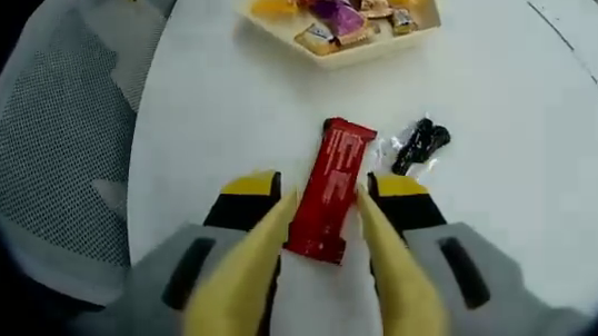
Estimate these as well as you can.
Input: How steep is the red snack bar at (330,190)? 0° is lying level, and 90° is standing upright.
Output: 5°.
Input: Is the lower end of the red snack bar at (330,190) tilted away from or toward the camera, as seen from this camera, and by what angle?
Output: 6° toward the camera.
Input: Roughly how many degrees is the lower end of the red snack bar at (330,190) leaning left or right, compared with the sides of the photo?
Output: 17° left.
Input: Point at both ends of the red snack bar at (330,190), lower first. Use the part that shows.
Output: (308,257) and (350,121)
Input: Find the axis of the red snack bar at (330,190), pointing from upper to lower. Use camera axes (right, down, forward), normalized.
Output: (-0.32, 0.94, -0.14)
